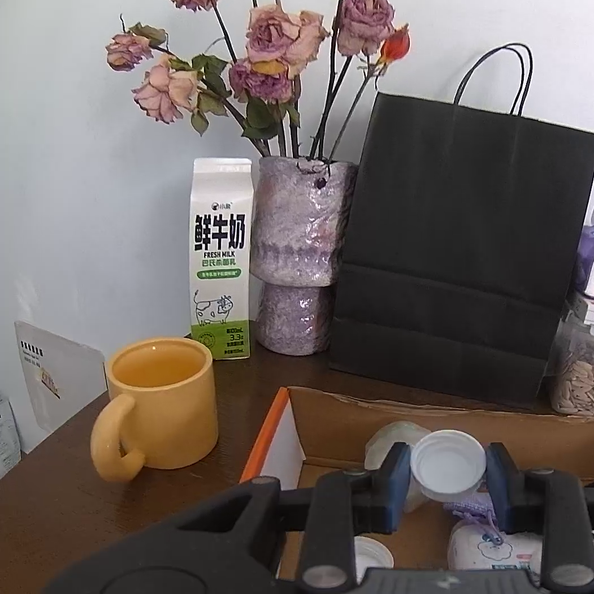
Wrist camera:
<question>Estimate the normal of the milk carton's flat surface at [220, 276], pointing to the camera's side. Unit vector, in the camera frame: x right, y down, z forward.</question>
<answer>(0.25, 0.29, -0.92)</answer>
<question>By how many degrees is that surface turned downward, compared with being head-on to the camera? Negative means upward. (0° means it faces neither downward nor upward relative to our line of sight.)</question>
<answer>14</answer>
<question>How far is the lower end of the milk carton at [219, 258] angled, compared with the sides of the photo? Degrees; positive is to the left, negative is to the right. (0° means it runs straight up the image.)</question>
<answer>2</answer>
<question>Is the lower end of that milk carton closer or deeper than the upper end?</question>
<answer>deeper</answer>
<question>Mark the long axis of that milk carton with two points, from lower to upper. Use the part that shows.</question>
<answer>[221, 359] and [226, 158]</answer>
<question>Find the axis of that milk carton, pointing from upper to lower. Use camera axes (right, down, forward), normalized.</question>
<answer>(-0.04, 0.96, 0.27)</answer>
